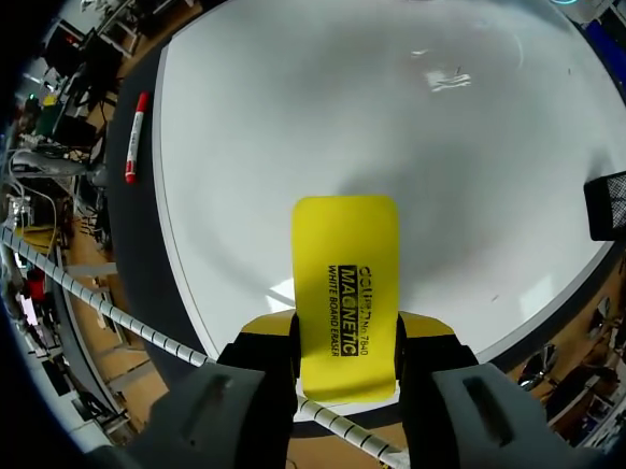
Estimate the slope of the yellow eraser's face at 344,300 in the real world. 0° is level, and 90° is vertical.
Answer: 5°.
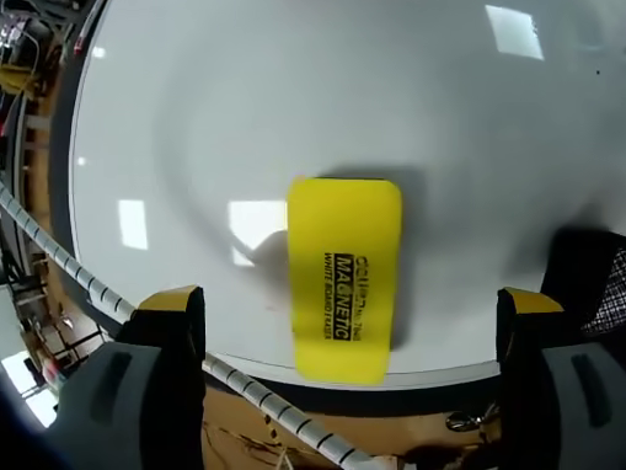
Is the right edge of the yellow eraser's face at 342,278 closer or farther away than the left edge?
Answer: Closer.
